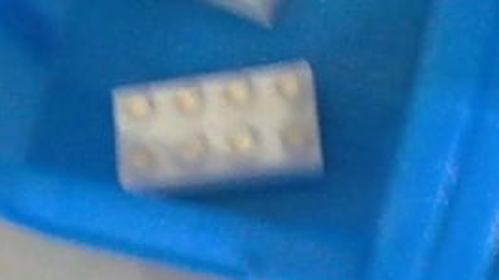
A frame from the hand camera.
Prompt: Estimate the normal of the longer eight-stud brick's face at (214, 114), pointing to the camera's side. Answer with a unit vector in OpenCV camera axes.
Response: x=-0.14, y=-0.29, z=-0.95

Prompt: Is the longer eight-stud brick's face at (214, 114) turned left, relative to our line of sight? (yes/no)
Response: Yes

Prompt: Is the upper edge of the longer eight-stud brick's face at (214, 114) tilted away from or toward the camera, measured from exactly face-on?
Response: Away

